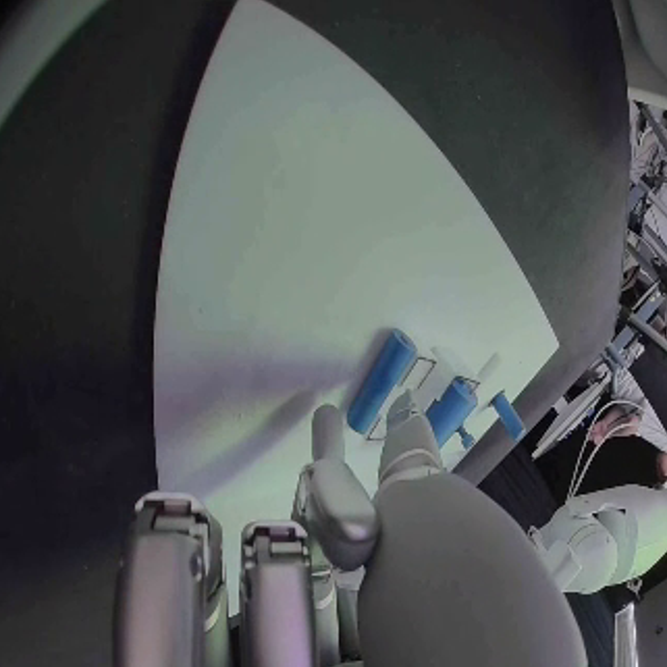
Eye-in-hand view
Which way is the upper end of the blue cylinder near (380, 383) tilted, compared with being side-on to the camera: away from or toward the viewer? toward
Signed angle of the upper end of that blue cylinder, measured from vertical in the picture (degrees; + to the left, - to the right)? -30
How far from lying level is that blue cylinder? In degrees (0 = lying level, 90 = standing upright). 1 degree
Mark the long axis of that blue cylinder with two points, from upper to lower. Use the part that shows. (407, 337) and (353, 429)
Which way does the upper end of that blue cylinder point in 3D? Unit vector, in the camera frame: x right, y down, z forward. x=0.45, y=-0.81, z=-0.38
